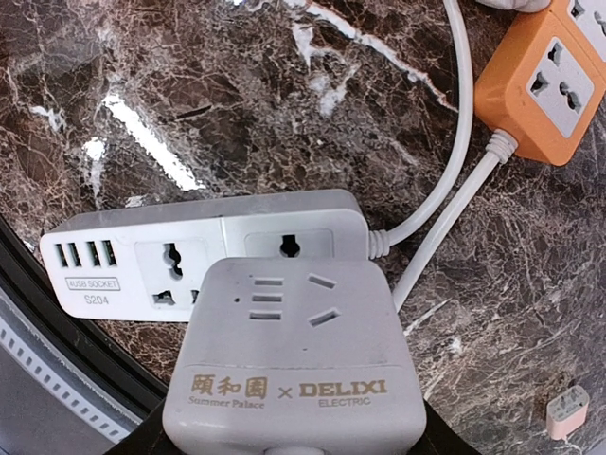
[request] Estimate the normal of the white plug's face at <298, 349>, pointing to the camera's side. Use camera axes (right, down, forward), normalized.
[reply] (0.02, -0.86, -0.51)
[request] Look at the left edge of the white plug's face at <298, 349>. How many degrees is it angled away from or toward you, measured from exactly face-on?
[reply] toward by 1°
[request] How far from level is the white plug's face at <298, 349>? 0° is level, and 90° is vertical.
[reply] 79°
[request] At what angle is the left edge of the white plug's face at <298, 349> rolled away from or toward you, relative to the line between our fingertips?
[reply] toward by 1°
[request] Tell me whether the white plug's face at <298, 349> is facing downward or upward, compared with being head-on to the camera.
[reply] up
